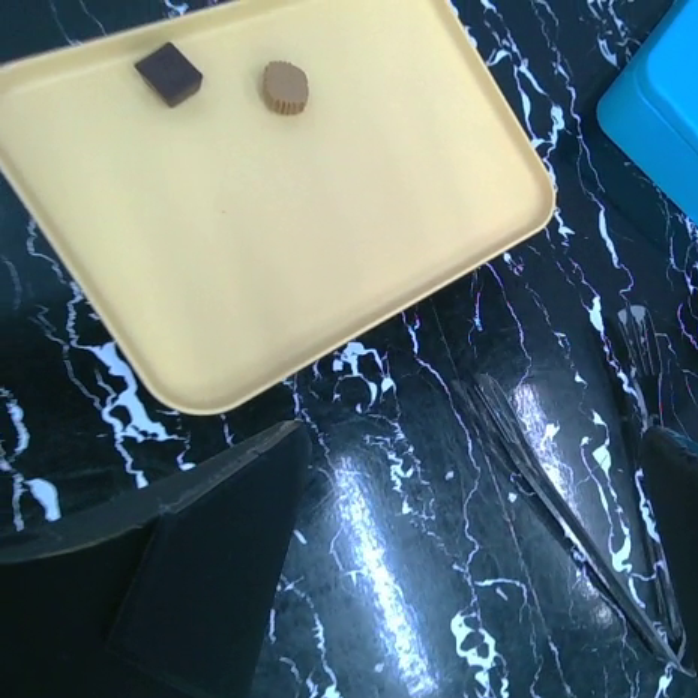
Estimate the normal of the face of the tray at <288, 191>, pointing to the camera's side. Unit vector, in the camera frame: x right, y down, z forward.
x=0.17, y=-0.16, z=-0.97
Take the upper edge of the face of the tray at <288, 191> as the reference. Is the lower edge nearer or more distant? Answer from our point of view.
nearer
